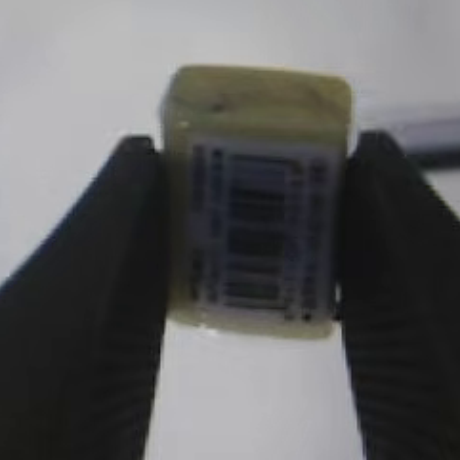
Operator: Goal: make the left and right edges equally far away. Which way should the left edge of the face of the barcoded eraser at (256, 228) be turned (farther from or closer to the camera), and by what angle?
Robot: turn it closer to the camera by 5 deg
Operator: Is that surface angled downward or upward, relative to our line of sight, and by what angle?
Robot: downward by 32 deg
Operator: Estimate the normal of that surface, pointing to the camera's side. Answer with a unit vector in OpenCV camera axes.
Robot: [-0.11, 0.53, -0.84]
